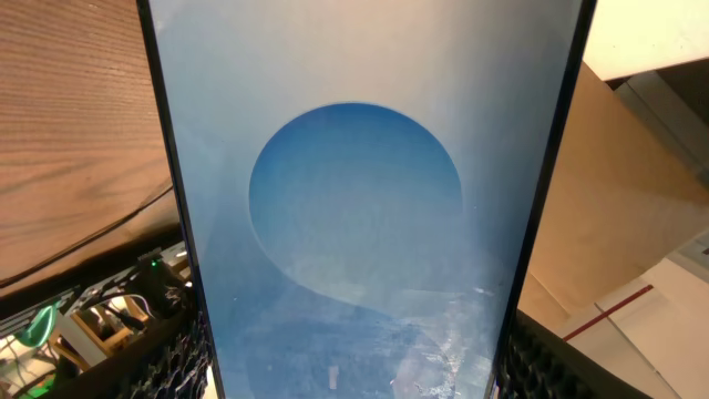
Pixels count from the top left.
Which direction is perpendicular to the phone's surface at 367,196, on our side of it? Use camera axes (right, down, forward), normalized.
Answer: (-0.04, 0.35, -0.94)
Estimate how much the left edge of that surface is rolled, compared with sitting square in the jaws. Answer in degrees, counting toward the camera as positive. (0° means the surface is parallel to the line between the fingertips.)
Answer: -2
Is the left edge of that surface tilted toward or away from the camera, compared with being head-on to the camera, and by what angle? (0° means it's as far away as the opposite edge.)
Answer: 0 degrees
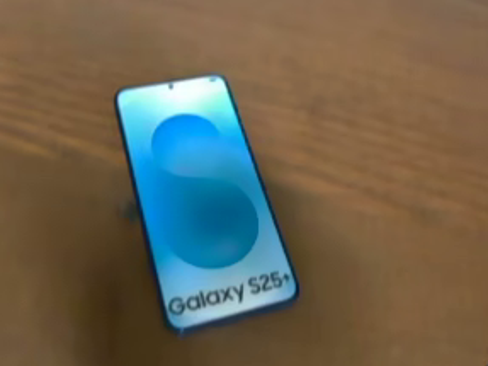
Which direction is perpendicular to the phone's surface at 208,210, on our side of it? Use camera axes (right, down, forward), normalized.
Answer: (0.15, -0.46, -0.87)
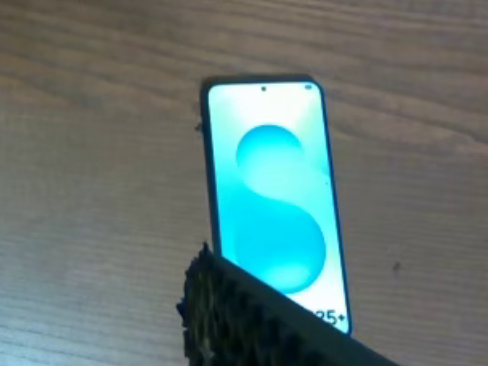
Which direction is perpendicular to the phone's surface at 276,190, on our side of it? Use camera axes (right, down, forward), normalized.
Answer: (0.43, 0.00, -0.90)
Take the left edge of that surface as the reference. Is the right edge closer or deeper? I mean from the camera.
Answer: Deeper
